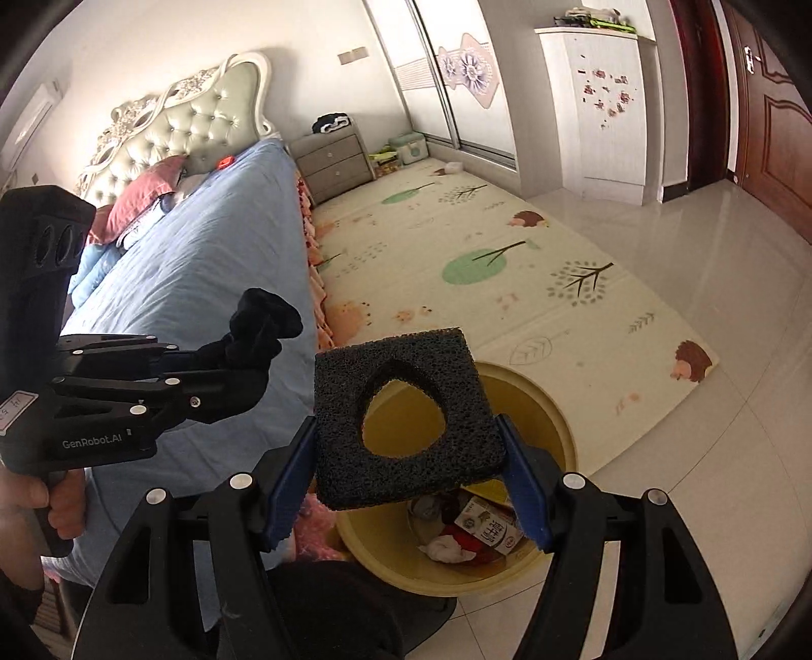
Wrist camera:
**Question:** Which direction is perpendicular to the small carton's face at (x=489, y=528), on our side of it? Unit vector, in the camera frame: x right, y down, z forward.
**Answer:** (-0.41, -0.36, -0.84)

